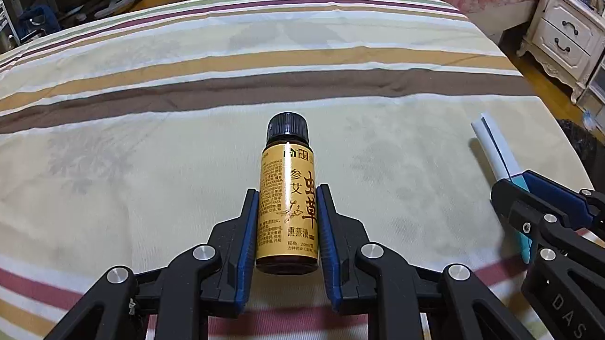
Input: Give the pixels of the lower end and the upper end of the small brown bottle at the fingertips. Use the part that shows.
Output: column 289, row 274 and column 285, row 112
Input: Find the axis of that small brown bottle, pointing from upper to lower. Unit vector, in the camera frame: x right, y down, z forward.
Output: [0.05, 0.83, -0.56]
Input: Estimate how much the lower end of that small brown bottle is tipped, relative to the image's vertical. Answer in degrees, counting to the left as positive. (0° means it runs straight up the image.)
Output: -1
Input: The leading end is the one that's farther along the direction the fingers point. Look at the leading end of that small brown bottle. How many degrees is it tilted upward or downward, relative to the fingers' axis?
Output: upward by 32°
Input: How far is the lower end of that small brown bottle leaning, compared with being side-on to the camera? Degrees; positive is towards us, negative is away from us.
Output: 32
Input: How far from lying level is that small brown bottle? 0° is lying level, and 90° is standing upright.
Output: 1°
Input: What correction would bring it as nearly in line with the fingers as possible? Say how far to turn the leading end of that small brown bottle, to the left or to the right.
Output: turn it to the right by 1°
